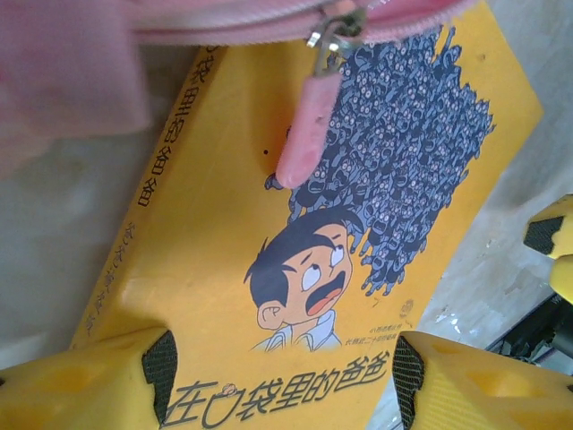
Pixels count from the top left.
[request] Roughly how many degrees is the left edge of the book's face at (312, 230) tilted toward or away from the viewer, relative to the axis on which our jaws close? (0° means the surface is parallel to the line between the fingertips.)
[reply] 32° toward
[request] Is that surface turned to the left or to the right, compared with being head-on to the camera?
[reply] Right
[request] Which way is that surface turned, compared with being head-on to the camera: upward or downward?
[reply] Down
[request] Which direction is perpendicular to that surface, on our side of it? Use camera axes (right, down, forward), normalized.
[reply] (0.54, 0.35, -0.77)
